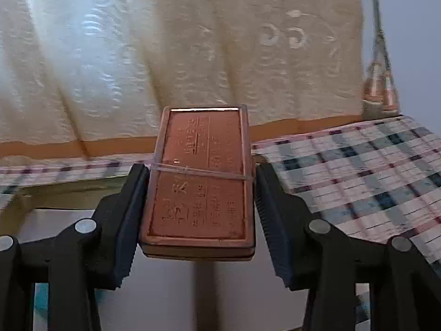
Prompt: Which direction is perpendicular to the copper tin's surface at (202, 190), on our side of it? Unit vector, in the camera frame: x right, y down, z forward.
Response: x=-0.02, y=-0.58, z=-0.81

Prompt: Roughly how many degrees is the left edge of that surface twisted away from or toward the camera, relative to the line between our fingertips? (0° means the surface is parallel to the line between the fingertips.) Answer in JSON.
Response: {"direction": "away", "degrees": 4}

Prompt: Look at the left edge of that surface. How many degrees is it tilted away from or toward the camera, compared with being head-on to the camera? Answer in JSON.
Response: {"direction": "away", "degrees": 4}

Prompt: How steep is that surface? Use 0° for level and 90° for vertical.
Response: 23 degrees

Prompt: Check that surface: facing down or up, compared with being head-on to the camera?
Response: Up

